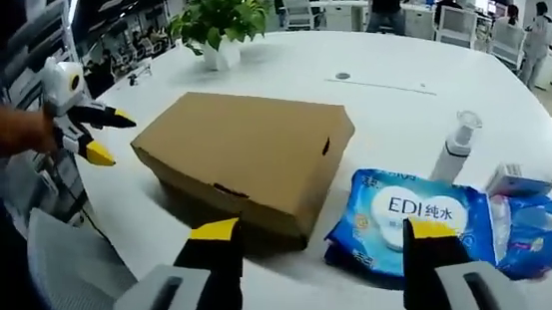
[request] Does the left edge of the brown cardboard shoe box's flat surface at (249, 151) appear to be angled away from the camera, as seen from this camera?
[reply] yep
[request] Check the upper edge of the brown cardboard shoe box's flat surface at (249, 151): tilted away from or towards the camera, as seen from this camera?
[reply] away
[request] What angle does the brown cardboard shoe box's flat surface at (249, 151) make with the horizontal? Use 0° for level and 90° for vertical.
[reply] 2 degrees
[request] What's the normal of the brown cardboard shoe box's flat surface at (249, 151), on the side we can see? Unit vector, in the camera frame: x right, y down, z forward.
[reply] [-0.21, -0.68, -0.70]
